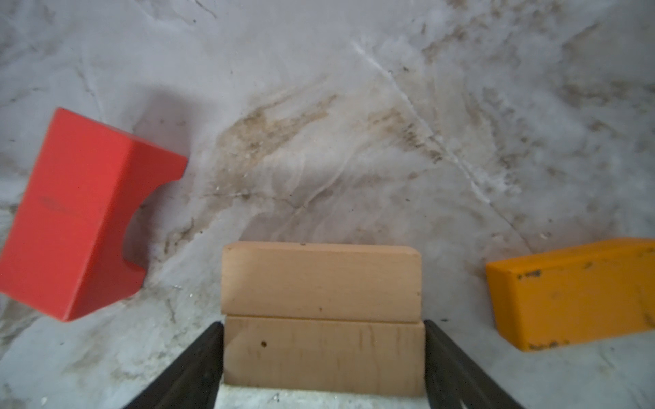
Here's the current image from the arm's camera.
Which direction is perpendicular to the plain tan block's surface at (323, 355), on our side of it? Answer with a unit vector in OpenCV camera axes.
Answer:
x=-0.02, y=-0.01, z=-1.00
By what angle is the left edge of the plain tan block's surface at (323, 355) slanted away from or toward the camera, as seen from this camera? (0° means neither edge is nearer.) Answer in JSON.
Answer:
{"direction": "away", "degrees": 2}
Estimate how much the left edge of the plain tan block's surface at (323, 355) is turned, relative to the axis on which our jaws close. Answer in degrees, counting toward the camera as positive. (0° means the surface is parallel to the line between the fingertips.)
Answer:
-3
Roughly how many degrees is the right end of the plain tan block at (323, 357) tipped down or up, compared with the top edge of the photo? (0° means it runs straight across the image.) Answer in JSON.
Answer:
{"direction": "down", "degrees": 3}
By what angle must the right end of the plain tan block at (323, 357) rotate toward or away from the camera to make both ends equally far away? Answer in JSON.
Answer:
{"turn": "away", "degrees": 1}
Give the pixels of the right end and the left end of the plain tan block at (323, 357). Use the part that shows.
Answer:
(430, 362) and (218, 353)
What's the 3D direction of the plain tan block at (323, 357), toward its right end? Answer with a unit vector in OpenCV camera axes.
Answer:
x=1.00, y=0.02, z=-0.02
